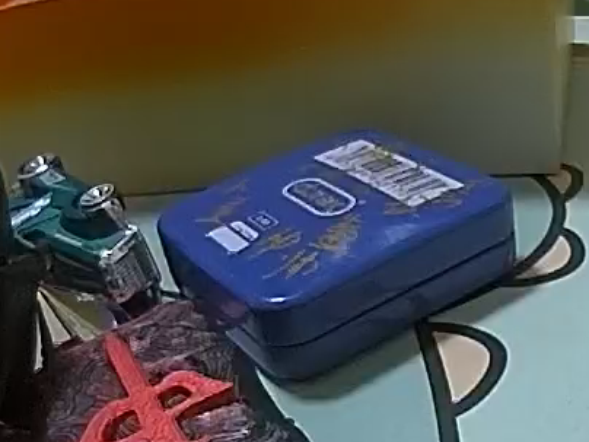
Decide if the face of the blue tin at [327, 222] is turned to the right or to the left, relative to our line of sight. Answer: Left.
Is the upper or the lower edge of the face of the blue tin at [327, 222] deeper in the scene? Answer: Upper.
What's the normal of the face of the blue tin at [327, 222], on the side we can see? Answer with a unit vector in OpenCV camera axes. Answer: (-0.21, -0.85, -0.48)
